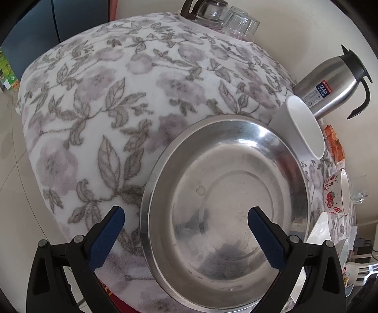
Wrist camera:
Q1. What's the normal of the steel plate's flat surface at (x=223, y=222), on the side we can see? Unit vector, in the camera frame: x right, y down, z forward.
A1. [0.27, -0.32, -0.91]

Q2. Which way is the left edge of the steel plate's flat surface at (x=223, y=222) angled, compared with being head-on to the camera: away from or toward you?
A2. toward

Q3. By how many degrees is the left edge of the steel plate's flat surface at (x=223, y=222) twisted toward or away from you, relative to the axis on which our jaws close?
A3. toward by 13 degrees

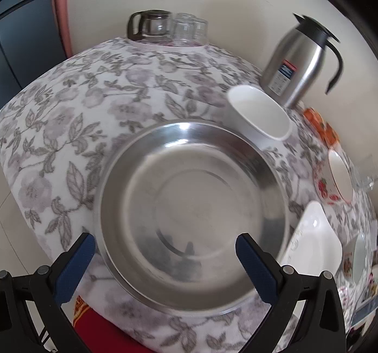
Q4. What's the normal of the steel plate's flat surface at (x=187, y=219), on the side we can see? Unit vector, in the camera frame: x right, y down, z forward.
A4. [0.21, -0.41, -0.89]

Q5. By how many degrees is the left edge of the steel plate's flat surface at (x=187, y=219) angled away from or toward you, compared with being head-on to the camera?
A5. toward by 12 degrees

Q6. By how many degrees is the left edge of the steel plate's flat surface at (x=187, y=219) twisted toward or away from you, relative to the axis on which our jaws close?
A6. toward by 4 degrees

